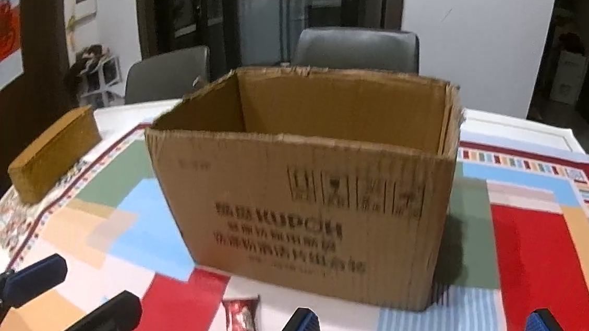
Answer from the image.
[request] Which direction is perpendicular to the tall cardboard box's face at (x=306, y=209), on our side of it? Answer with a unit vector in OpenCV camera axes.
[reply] (-0.41, 0.53, -0.74)
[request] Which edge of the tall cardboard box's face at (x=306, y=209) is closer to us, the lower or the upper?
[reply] The upper edge
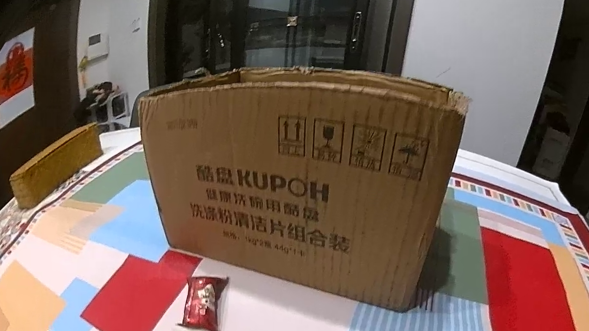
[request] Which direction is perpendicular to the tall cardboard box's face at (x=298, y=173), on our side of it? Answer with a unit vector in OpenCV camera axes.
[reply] (-0.45, 0.37, -0.81)
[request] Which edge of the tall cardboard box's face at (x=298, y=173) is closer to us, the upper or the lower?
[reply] The upper edge
